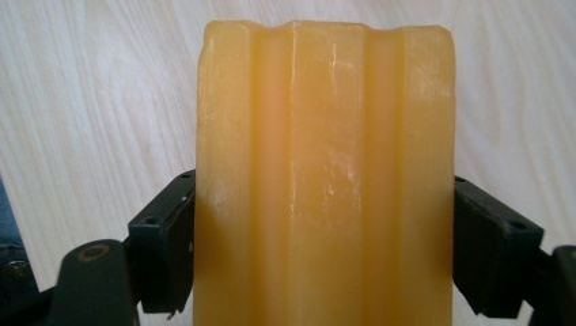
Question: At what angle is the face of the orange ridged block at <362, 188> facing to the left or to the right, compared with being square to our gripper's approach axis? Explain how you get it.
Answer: Normal (right, down, forward): x=0.07, y=-0.01, z=-1.00
Fingers: x=-0.01, y=-0.31, z=0.95
Result: 4° to the right.

